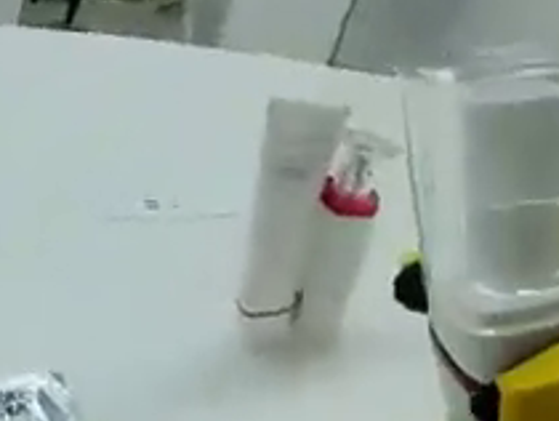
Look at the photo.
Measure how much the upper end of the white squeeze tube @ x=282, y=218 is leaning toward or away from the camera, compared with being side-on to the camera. 27° toward the camera
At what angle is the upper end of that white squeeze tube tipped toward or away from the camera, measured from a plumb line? 3° away from the camera
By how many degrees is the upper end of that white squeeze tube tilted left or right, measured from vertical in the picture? 10° right
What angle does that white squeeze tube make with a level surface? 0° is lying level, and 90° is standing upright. 86°
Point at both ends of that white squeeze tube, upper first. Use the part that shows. x=308, y=98 and x=264, y=339
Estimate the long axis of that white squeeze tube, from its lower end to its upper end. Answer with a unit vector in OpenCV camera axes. [0.17, -0.89, -0.43]
